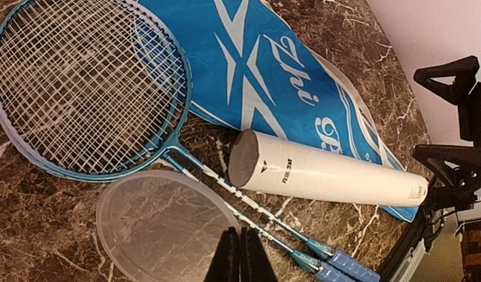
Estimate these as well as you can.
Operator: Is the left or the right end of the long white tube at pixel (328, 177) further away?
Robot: Right
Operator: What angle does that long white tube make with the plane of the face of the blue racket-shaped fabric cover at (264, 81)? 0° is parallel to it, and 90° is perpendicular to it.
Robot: 2°
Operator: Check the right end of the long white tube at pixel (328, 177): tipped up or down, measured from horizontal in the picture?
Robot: Down
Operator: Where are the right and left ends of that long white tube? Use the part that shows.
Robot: (427, 192) and (230, 156)
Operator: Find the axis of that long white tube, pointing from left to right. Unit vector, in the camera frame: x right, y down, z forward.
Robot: x=0.88, y=0.24, z=0.42
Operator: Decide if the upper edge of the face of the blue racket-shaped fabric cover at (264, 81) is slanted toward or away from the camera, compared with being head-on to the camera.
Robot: Away
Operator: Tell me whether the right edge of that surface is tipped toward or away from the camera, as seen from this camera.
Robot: Away
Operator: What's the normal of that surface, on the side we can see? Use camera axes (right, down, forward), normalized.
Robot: x=0.44, y=-0.25, z=-0.86
